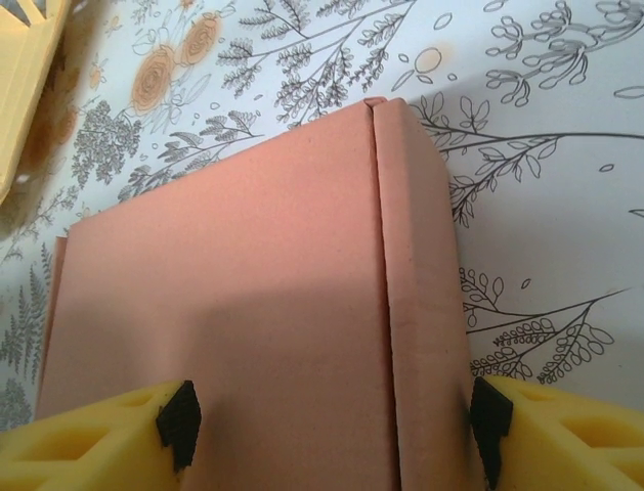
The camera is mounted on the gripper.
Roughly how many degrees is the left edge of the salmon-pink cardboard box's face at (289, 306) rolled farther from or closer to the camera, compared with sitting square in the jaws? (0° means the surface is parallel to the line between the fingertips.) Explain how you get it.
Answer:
Normal (right, down, forward): [-0.53, -0.18, -0.83]
Line between the fingertips: [1.00, -0.02, -0.02]
Result: 31 deg farther from the camera
